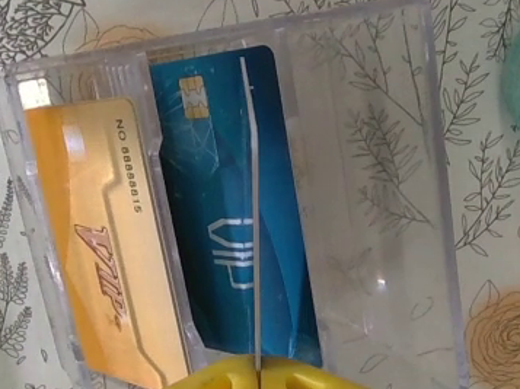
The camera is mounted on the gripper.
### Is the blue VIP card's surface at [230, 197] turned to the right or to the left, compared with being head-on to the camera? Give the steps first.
Normal (right, down, forward): x=-0.55, y=0.29, z=-0.78
Result: left

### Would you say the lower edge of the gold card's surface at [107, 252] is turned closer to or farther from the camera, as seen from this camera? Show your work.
Normal (right, down, forward): x=-0.58, y=0.29, z=-0.76
Result: farther

